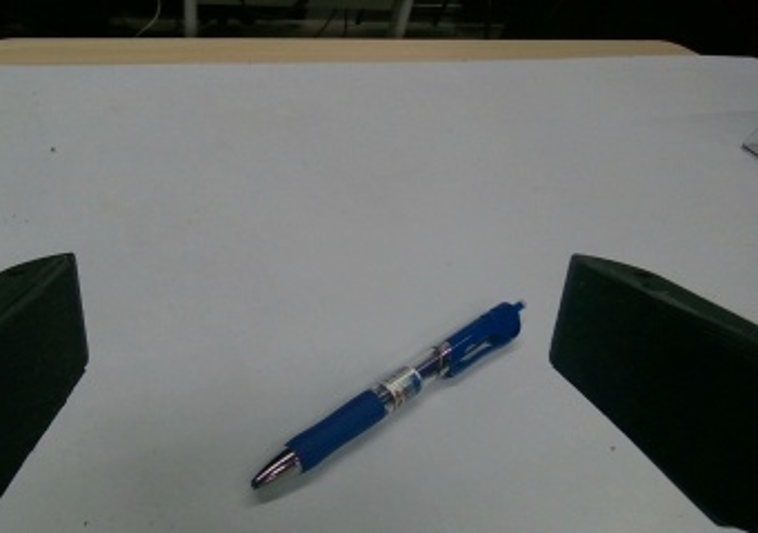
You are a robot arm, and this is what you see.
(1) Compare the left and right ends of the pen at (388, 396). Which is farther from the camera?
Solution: Right.
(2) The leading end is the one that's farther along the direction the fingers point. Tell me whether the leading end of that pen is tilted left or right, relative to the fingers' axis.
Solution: Right.
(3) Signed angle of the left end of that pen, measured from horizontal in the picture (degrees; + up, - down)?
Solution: -33
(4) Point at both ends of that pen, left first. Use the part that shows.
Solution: (251, 483) and (526, 307)
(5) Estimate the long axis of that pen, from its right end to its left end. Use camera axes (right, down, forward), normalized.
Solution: (-0.72, 0.34, -0.61)
